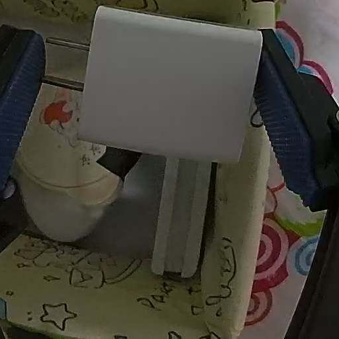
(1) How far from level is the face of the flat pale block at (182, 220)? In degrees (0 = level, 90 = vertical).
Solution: 1 degree.
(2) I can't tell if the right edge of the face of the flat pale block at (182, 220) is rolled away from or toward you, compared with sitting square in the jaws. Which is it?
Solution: Toward.
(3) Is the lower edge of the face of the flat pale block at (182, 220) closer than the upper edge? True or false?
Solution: False.
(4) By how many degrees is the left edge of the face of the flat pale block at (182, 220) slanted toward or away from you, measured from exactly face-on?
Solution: Away by 4 degrees.
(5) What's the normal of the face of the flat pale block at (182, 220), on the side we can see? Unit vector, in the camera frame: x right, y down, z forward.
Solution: (-0.10, 0.08, -0.99)
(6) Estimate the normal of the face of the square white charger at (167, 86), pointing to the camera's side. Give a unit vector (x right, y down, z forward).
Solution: (-0.02, 0.34, -0.94)
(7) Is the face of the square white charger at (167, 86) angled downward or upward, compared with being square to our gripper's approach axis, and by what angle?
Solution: Up by 28 degrees.
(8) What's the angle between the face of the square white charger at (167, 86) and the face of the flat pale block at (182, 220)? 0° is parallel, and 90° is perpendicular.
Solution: 15 degrees.
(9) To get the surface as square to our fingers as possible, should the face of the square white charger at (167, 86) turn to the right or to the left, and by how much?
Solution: Turn it right by 5 degrees.
